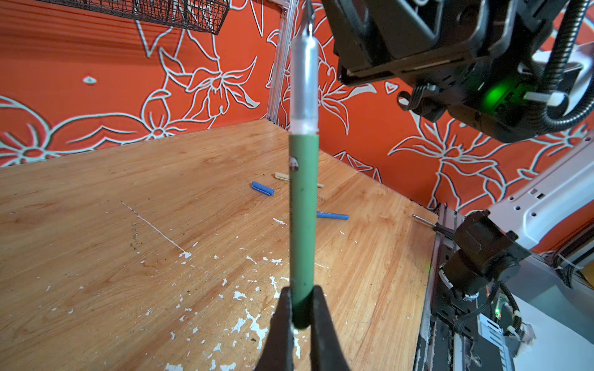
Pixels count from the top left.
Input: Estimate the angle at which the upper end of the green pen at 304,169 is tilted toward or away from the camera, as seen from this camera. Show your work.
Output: Ends: upper 308,0; lower 300,328
Axis, lower to upper (right, down, forward): [0.02, -0.99, -0.16]
Result: toward by 8°
